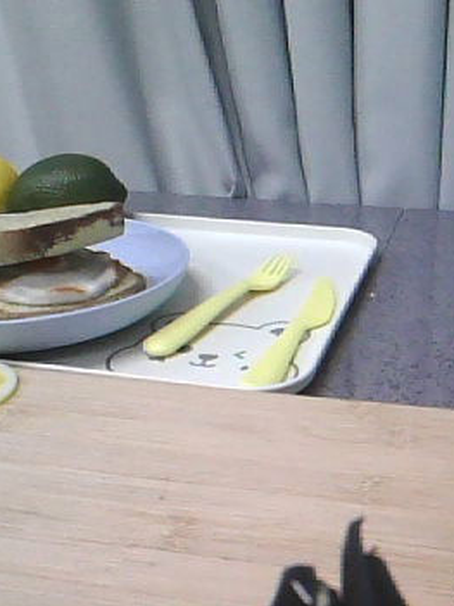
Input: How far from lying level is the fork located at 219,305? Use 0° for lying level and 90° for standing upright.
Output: 0°
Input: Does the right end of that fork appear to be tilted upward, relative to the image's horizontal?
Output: Yes
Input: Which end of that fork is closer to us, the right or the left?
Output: The left end
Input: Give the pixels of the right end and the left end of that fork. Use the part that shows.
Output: 292,258 and 145,352
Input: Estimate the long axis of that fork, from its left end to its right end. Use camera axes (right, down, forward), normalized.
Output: [0.55, -0.35, 0.76]
